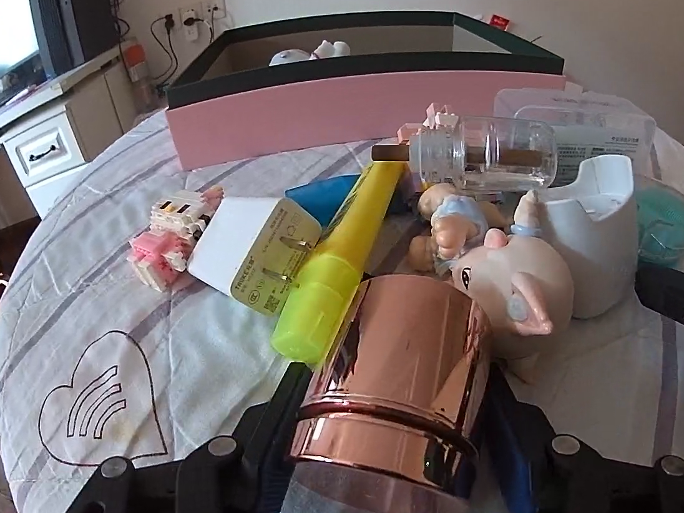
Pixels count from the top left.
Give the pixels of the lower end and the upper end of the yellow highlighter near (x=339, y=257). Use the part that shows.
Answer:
(x=291, y=359) and (x=390, y=156)
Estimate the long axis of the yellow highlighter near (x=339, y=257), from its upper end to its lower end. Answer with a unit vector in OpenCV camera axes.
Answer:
x=-0.35, y=0.72, z=-0.60
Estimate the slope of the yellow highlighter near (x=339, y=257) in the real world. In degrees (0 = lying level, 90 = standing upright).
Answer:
5 degrees
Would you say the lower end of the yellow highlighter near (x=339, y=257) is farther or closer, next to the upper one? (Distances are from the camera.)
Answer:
closer
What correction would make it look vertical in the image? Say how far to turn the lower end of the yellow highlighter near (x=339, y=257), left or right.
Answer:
turn it right by 26 degrees
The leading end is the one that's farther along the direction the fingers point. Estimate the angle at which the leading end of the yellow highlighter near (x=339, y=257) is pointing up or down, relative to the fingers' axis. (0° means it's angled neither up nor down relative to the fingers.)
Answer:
up by 36 degrees
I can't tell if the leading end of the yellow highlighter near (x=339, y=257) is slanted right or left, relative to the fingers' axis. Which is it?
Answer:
right
